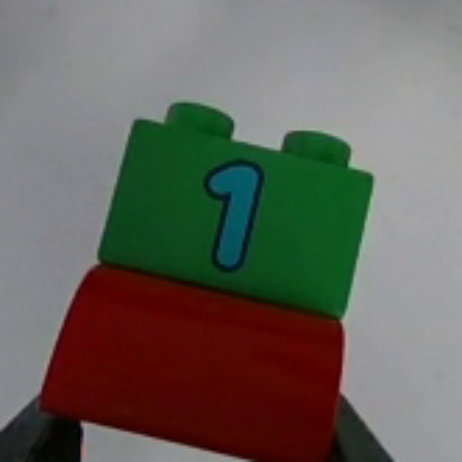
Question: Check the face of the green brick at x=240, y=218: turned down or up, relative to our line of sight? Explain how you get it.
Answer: Normal (right, down, forward): (0.05, -0.25, -0.97)
Result: Up

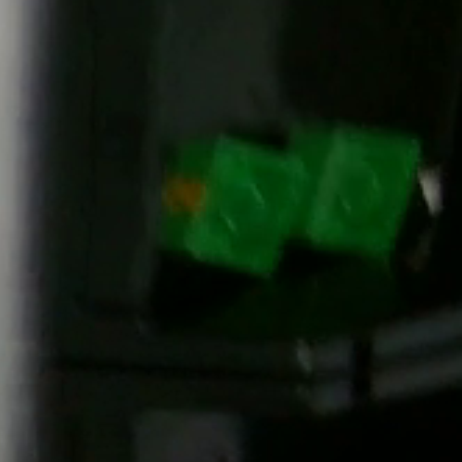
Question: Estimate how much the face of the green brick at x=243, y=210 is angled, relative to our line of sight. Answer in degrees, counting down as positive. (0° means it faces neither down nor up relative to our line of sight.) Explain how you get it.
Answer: Normal (right, down, forward): (0.60, 0.08, -0.80)
Result: 4

